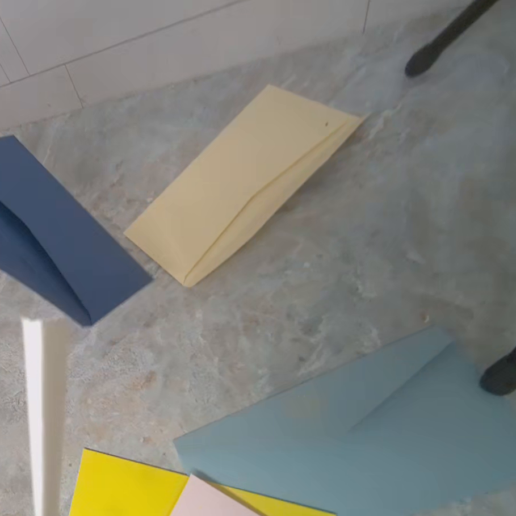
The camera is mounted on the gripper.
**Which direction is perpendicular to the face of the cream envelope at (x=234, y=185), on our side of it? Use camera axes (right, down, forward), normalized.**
x=-0.07, y=-0.52, z=-0.85

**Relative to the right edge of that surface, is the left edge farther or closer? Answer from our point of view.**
Farther

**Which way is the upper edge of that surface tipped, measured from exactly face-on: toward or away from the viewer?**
Away

